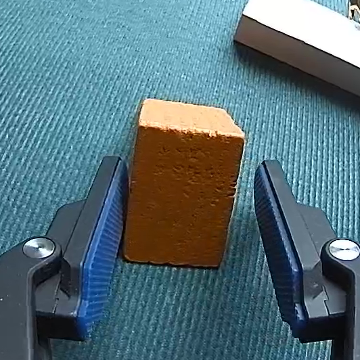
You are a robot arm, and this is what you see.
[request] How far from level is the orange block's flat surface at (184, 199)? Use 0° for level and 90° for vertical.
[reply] 47 deg
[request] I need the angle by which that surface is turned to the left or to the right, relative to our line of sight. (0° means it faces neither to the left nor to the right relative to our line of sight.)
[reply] to the right by 3 deg
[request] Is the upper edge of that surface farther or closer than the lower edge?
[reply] closer
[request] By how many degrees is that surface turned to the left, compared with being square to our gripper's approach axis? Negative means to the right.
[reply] -3
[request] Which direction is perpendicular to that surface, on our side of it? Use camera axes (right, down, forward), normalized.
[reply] [0.04, 0.37, -0.93]
